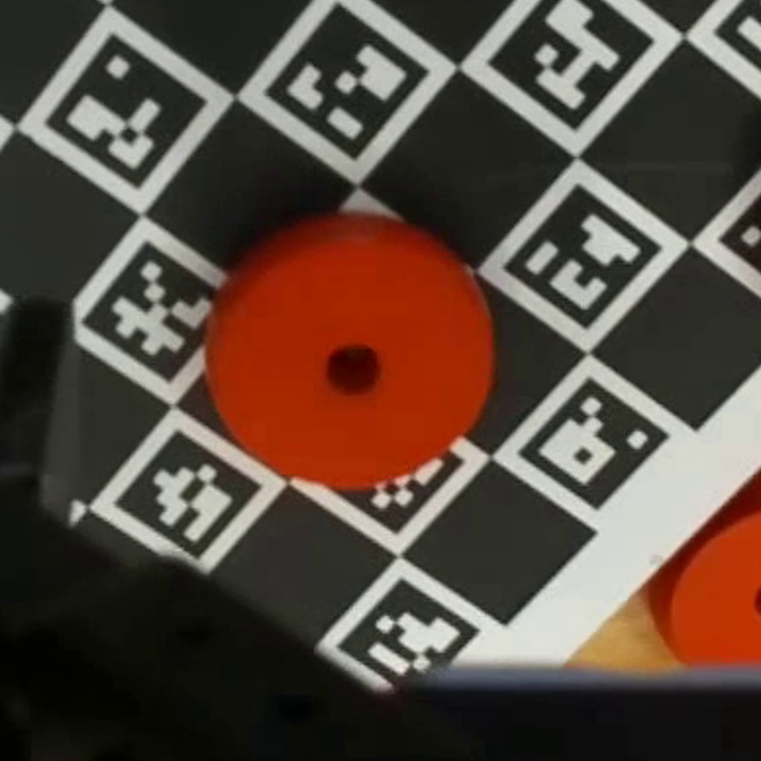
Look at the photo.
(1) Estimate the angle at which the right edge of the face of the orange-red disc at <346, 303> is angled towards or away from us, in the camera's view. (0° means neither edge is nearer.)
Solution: Away by 7 degrees
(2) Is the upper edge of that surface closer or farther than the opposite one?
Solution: Closer
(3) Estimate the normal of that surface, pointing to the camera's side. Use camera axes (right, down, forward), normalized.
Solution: (0.13, 0.46, -0.88)
